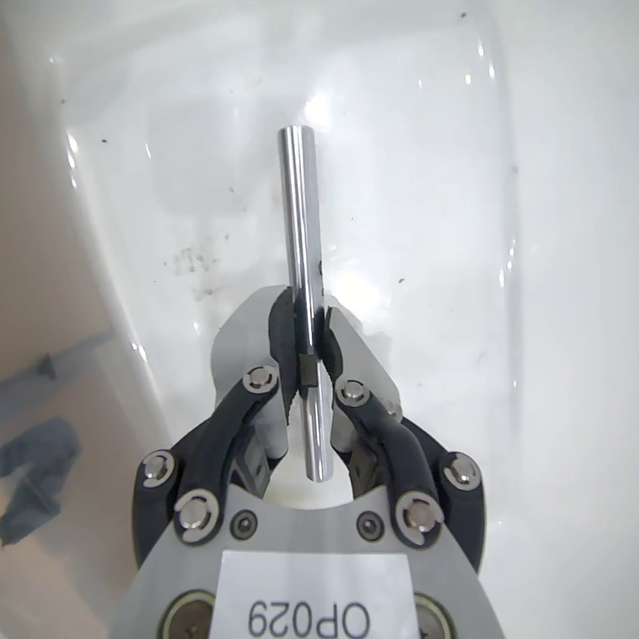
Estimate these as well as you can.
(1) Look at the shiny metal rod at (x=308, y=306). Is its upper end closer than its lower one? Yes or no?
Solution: yes
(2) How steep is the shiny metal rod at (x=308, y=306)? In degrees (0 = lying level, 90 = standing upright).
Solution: 2 degrees
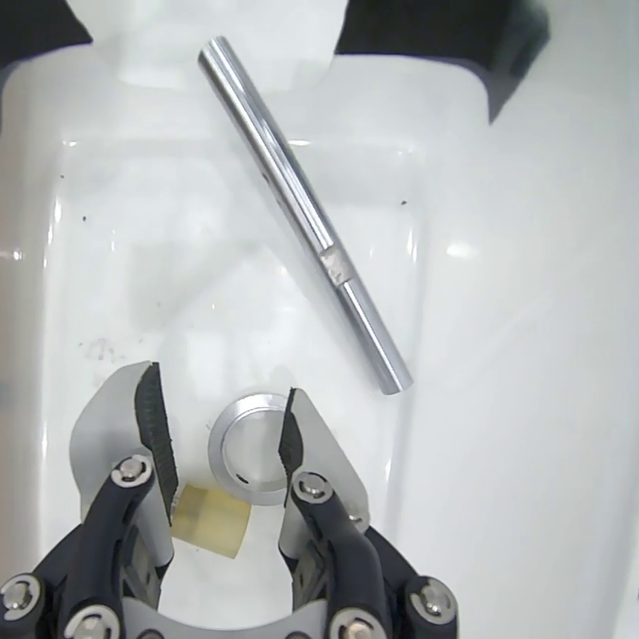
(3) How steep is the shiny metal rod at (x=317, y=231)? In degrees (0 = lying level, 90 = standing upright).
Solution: 10 degrees
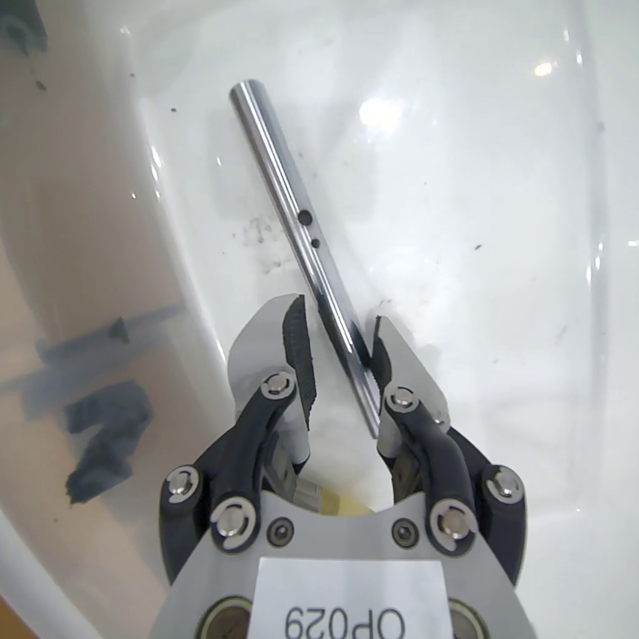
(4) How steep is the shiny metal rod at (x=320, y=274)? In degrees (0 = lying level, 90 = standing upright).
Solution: 2 degrees
